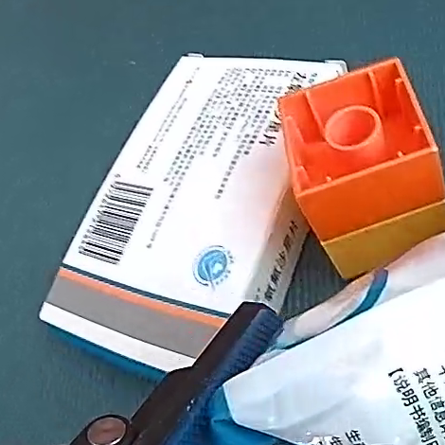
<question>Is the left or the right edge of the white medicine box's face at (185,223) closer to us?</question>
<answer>The right edge</answer>
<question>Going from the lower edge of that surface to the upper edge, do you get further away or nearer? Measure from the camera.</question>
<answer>Further away</answer>
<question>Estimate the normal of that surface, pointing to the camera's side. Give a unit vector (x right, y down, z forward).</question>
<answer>x=-0.41, y=-0.52, z=-0.75</answer>
